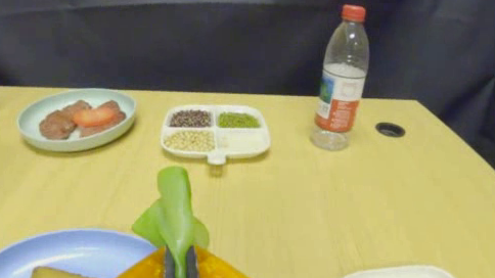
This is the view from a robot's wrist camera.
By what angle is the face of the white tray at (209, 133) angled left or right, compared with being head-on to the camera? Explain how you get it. Normal (right, down, forward): [0.06, -0.85, -0.52]
Result: 0°.
